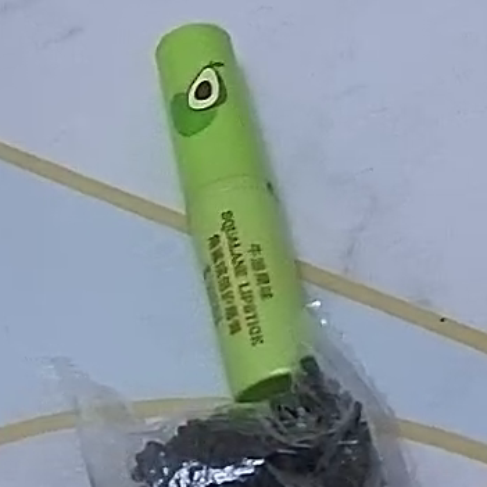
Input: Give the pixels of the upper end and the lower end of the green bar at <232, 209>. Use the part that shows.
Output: <189, 24> and <275, 394>
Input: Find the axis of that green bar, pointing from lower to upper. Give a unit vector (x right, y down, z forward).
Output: [-0.20, -0.85, 0.50]
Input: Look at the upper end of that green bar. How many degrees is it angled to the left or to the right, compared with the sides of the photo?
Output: 13° to the left
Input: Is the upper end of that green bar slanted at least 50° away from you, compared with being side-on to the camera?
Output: no
